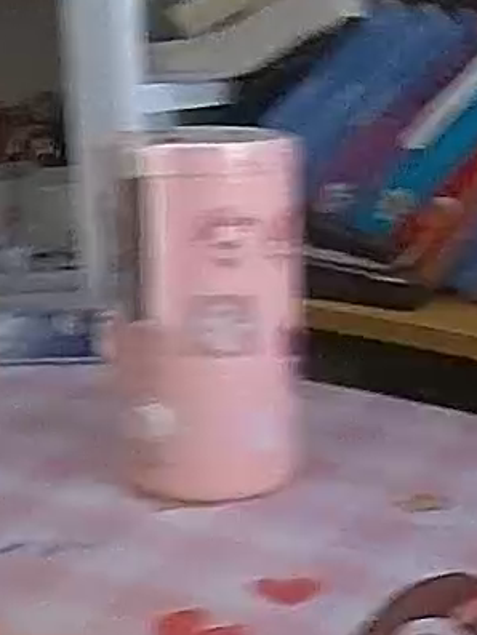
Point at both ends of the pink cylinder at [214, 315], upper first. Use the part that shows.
[222, 128] and [205, 505]

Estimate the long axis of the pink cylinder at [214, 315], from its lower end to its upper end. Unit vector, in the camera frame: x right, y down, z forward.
(0.05, -0.97, -0.24)

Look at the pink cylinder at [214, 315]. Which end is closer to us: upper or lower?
Upper.

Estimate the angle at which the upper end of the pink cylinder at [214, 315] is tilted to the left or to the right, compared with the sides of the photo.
3° right.

